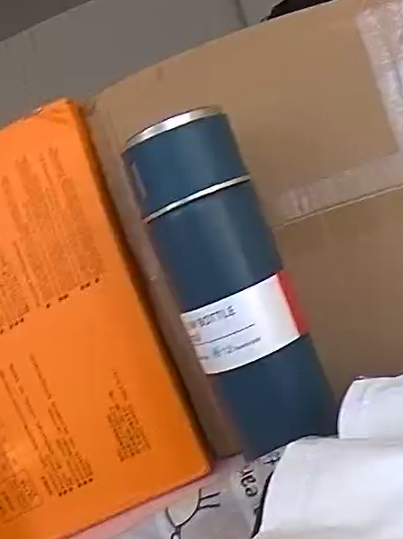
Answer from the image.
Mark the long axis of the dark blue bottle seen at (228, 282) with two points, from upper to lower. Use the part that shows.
(166, 118) and (295, 446)
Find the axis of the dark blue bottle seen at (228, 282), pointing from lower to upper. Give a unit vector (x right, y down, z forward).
x=-0.39, y=-0.92, z=-0.04
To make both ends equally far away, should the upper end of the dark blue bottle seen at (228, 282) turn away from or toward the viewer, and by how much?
turn it away from the viewer by 5 deg
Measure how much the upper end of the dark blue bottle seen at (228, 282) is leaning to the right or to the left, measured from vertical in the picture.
left by 21 deg
